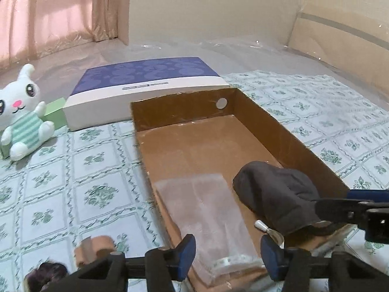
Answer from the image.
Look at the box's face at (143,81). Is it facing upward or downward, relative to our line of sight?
up
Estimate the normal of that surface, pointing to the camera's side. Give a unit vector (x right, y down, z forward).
x=0.03, y=-0.80, z=-0.60
